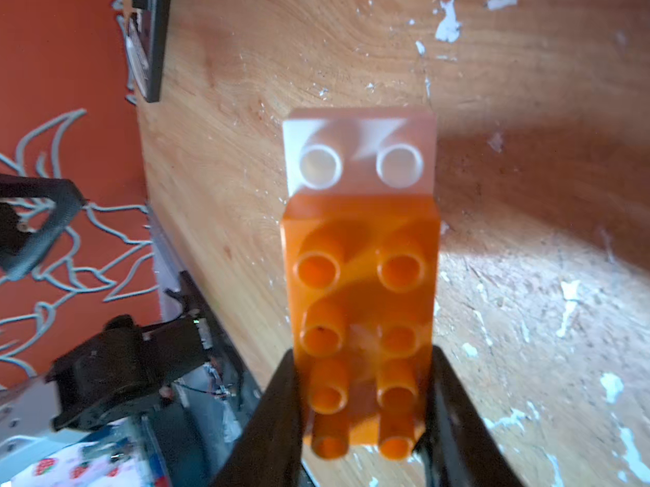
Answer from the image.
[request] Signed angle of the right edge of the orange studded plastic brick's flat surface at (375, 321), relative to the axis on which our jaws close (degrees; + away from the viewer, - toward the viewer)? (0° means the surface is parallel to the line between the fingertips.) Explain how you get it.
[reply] Normal (right, down, forward): x=-0.13, y=0.46, z=-0.88
Line between the fingertips: x=0.99, y=0.02, z=-0.11
Result: -1
